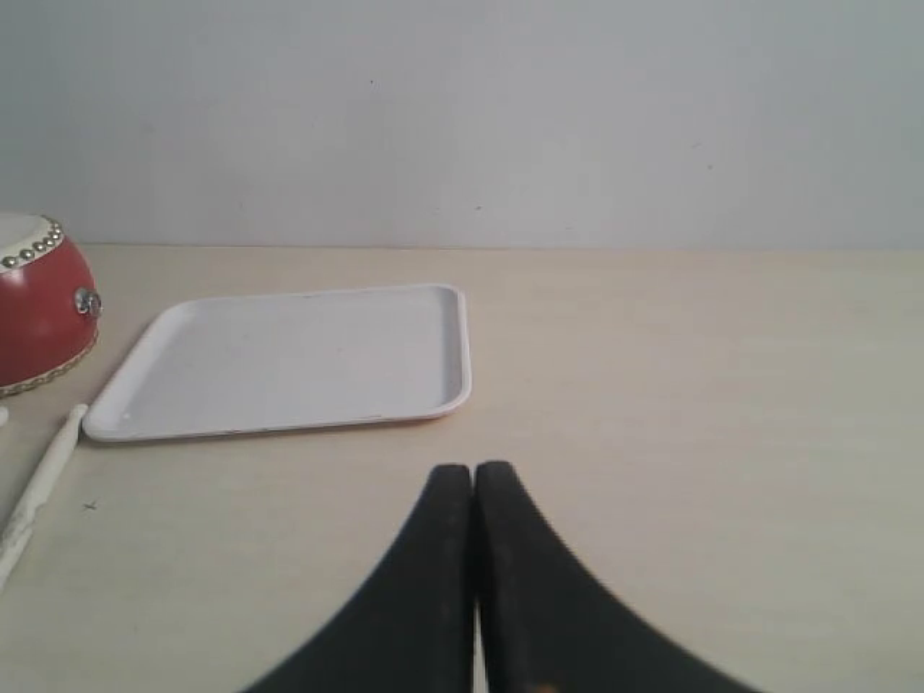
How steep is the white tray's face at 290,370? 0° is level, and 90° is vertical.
0°
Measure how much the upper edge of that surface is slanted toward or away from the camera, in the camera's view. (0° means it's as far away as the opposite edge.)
59° away from the camera
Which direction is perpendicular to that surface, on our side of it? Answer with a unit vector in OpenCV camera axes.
(-0.06, -0.86, -0.51)
